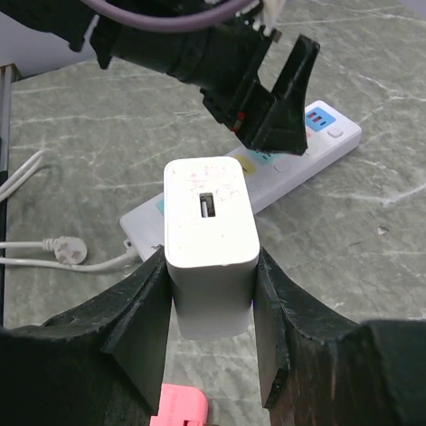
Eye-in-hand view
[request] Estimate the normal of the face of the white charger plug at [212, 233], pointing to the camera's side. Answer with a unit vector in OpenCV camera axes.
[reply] x=-0.01, y=-0.66, z=-0.75
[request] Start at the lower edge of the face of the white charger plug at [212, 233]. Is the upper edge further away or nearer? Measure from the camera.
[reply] further away
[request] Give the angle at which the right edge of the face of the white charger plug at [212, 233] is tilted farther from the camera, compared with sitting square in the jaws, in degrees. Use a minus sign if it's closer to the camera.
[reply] 1
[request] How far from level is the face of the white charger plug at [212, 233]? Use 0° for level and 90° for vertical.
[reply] 10 degrees
